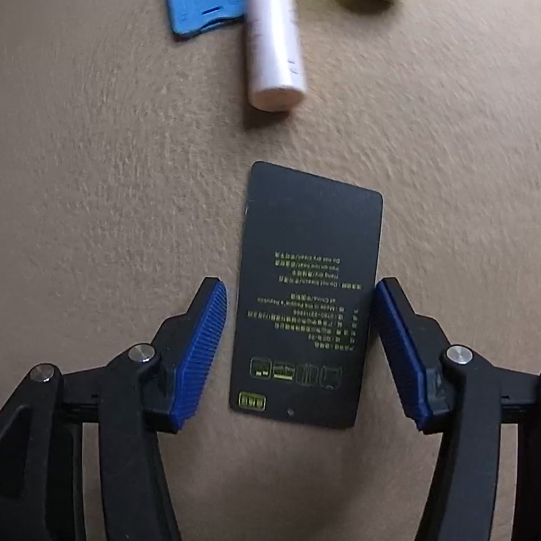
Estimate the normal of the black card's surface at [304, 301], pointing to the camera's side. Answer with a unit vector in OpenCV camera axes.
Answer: x=-0.14, y=0.07, z=-0.99
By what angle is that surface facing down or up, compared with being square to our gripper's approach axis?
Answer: 23° up
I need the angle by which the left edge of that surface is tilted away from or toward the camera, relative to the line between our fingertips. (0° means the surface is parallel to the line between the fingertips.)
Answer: 4° away
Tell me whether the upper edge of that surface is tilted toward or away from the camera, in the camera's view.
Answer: toward
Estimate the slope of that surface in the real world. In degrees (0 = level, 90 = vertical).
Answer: 0°
